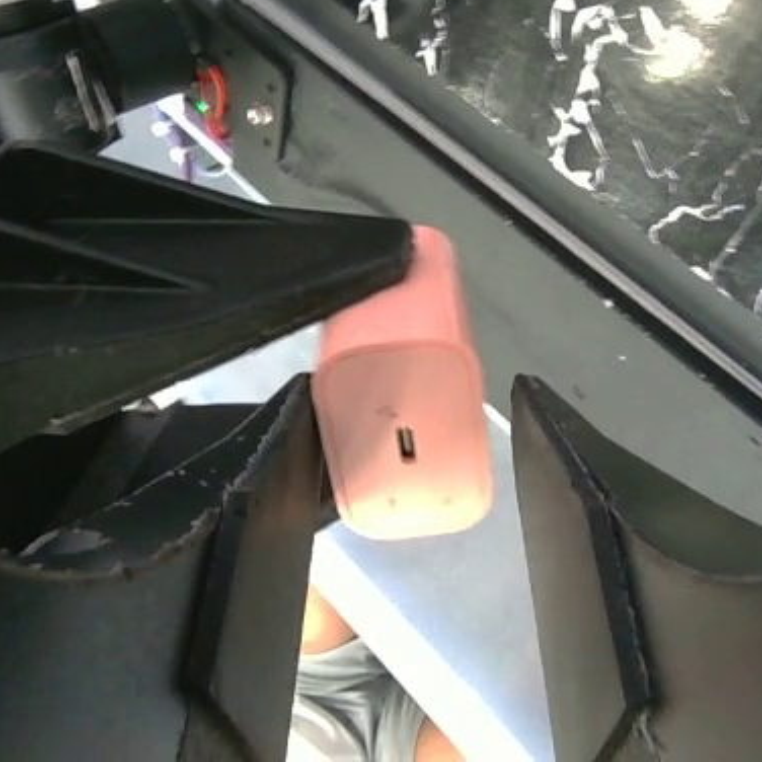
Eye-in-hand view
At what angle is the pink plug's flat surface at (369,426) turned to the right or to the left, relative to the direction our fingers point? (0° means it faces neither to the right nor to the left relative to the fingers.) right by 1 degree
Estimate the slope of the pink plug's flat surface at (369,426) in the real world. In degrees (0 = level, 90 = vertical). 45 degrees
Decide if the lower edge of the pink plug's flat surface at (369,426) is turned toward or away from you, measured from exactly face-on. away
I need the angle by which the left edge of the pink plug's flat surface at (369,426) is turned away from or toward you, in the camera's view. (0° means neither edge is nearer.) away by 3 degrees
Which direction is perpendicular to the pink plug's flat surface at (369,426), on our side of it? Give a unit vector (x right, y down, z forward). (-0.03, 0.54, -0.84)
